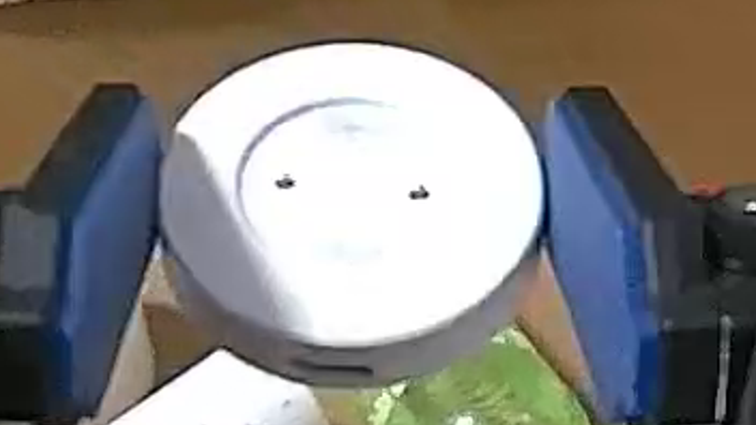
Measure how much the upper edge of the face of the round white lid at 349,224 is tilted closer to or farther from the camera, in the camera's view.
farther by 38°
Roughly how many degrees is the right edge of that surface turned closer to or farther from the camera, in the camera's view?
0°
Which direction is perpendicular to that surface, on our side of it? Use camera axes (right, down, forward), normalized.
(0.02, -0.62, -0.79)
